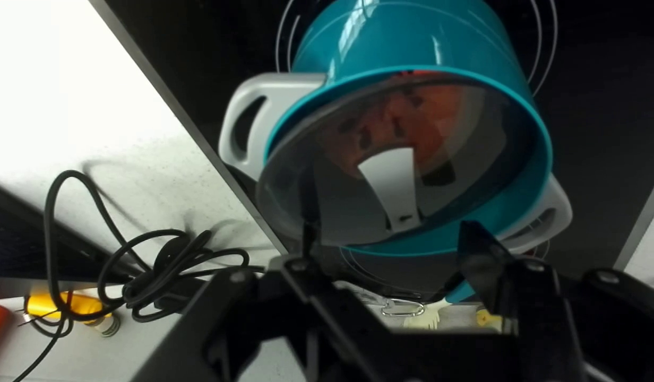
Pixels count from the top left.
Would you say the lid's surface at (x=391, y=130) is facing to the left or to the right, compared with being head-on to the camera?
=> Right
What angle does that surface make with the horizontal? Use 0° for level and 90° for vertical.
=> 11°
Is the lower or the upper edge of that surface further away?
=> Lower
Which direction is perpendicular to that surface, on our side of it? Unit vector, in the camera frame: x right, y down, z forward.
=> (0.08, 0.78, -0.62)
